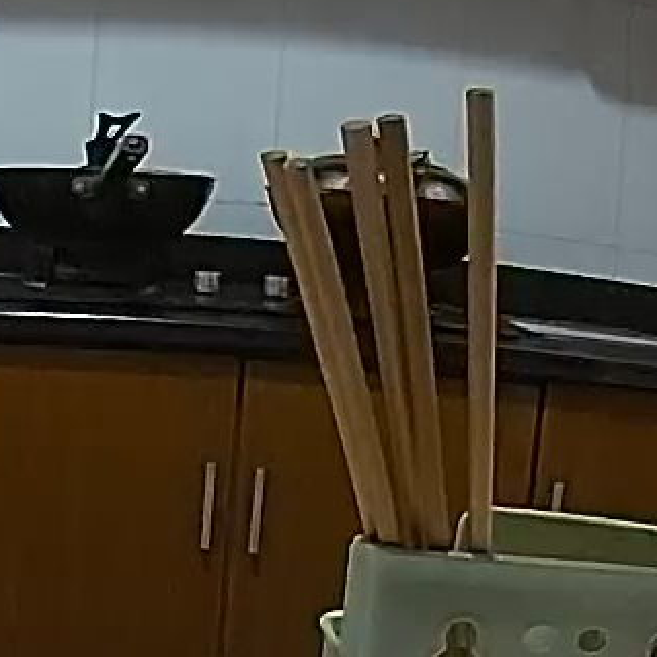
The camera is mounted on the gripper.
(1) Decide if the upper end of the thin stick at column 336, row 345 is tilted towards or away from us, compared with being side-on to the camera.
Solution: towards
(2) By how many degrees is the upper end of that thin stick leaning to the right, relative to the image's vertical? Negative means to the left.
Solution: -15
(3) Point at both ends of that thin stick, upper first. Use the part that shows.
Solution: column 282, row 148 and column 386, row 544
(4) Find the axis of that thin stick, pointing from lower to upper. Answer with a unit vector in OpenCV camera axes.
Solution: [-0.22, -0.87, -0.43]
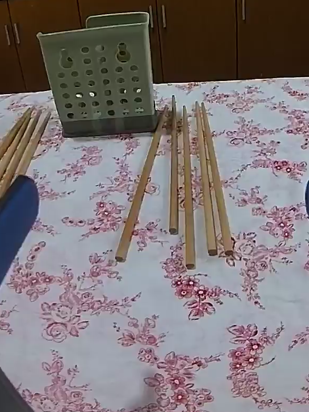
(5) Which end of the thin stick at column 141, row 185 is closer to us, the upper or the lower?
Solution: lower
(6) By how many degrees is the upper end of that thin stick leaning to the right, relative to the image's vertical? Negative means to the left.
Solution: 17
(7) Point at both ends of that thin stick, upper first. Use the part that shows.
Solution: column 165, row 108 and column 118, row 261
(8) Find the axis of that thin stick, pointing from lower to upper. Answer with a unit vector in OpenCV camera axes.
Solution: [0.17, -0.72, 0.67]
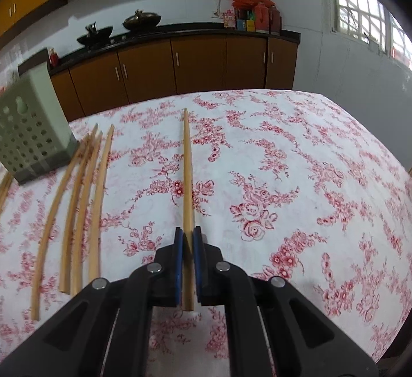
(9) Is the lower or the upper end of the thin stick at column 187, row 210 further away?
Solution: upper
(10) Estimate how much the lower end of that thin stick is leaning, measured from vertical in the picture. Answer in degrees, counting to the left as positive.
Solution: -1
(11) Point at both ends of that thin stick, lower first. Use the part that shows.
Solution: column 188, row 311 and column 187, row 108
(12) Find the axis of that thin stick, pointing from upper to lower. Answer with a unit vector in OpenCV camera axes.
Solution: [0.07, 0.76, -0.65]
